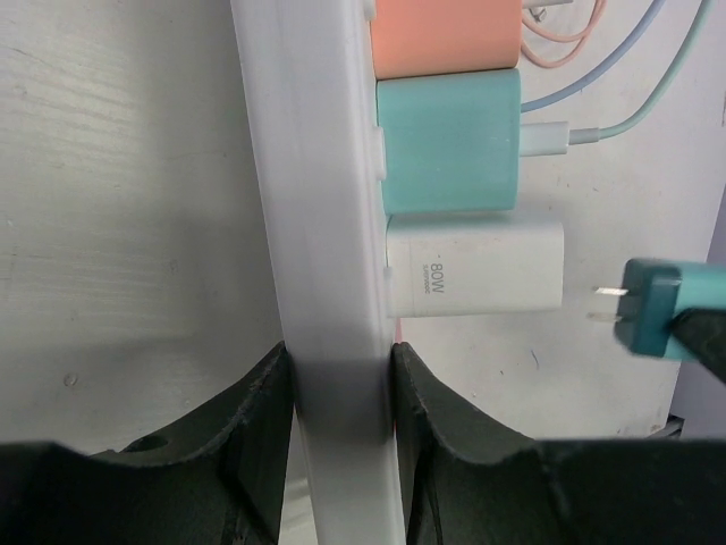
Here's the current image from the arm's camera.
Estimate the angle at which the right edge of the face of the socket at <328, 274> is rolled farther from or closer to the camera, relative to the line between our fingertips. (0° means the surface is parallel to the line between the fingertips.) 0°
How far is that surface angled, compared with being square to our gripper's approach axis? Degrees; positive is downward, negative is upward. -32
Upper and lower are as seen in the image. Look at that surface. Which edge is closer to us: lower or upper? Upper
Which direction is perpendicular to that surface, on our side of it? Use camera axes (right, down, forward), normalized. (0.00, 0.27, -0.96)
